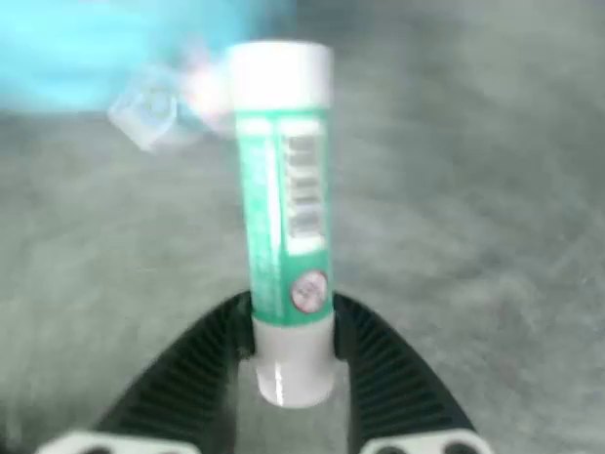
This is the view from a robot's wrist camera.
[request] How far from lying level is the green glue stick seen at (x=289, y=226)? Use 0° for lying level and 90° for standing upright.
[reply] 6°
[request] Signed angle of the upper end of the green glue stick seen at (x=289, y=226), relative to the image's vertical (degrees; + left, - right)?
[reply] 4
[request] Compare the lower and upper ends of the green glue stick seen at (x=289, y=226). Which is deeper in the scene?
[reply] lower
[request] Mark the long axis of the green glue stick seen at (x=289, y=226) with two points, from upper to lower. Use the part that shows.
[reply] (x=275, y=41) and (x=302, y=407)
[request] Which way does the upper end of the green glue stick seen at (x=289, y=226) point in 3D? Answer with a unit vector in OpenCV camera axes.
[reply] [-0.06, -0.96, -0.28]
